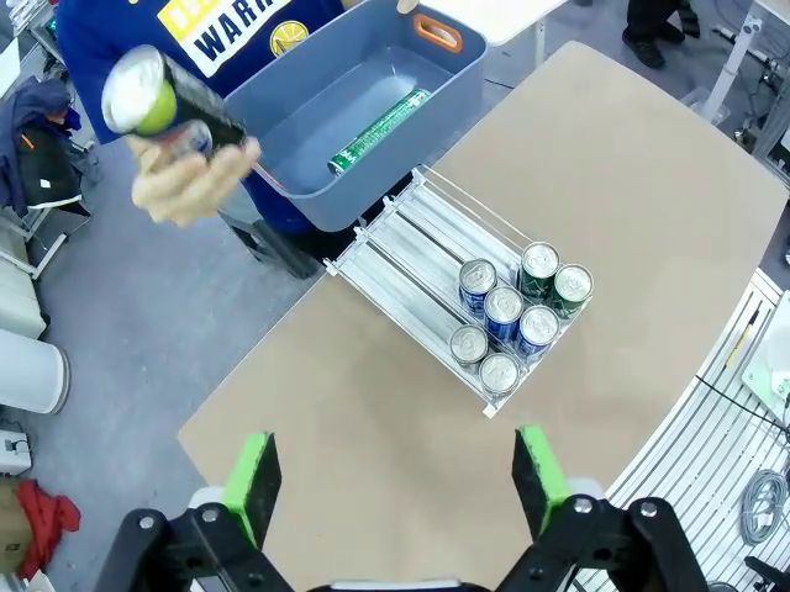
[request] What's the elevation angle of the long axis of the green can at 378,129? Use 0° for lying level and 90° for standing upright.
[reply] 12 deg
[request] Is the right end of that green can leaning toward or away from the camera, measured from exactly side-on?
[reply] away
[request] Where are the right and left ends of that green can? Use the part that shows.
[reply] 427,89 and 330,171
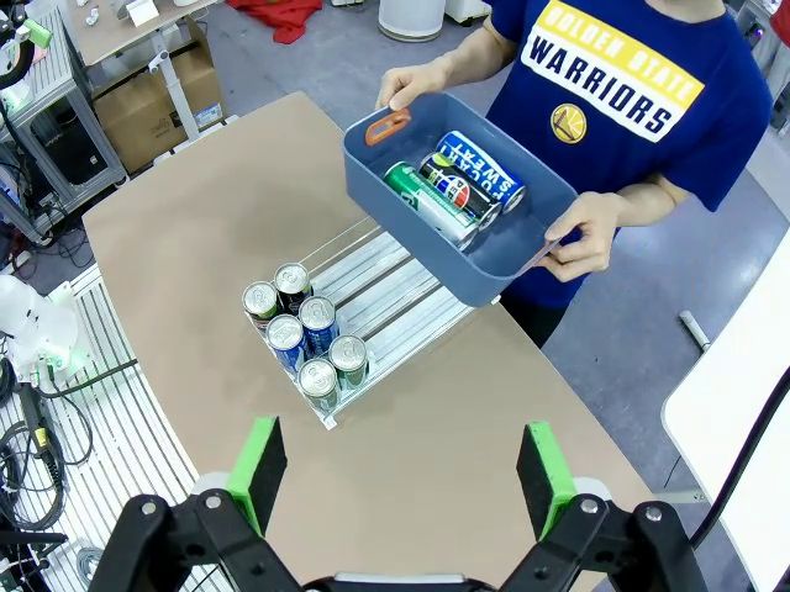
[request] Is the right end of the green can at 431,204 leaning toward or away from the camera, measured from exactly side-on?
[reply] toward
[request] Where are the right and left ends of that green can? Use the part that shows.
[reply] 471,241 and 390,168
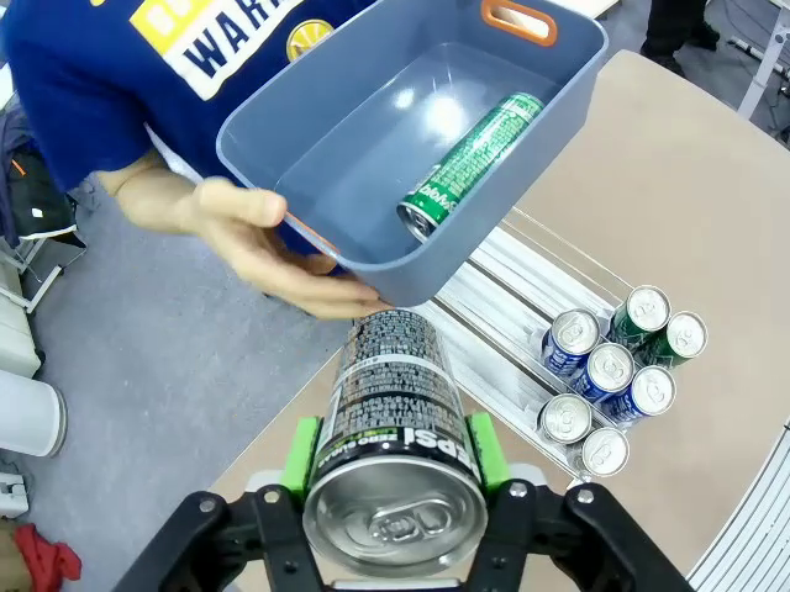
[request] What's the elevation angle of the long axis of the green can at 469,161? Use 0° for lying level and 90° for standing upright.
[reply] 1 deg
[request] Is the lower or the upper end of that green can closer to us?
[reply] lower
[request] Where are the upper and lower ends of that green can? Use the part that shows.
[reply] 532,94 and 407,228
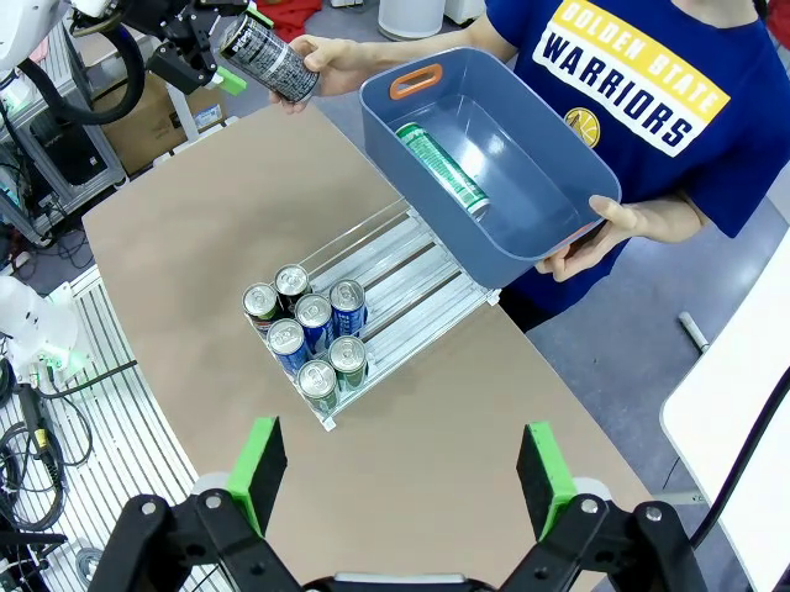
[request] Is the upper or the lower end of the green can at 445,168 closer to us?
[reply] lower
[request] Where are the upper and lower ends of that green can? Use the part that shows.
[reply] 403,124 and 487,213
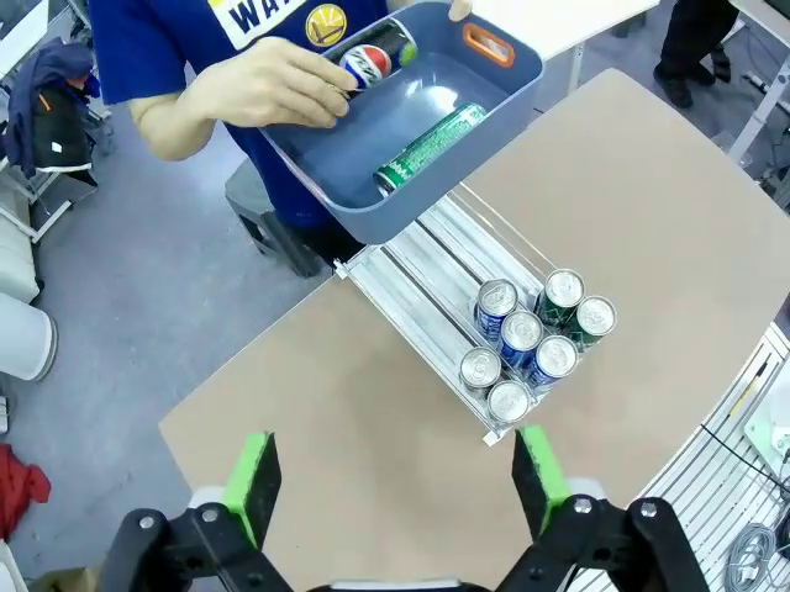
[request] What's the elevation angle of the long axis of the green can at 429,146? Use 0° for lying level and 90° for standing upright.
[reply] 0 deg
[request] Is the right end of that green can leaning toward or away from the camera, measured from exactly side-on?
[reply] away
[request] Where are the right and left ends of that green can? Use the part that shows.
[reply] 481,105 and 377,187
